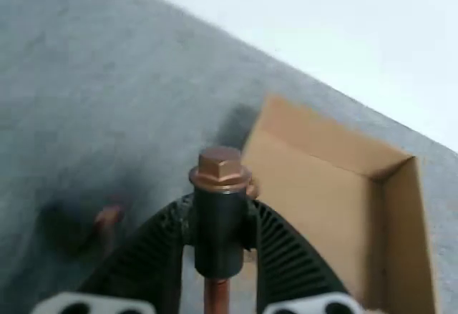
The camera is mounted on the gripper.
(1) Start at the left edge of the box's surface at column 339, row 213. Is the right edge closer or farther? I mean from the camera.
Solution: Farther
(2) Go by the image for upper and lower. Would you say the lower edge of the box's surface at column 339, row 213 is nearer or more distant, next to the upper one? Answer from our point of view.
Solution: Nearer
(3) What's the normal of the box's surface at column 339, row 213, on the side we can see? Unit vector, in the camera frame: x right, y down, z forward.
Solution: (0.24, -0.60, -0.76)
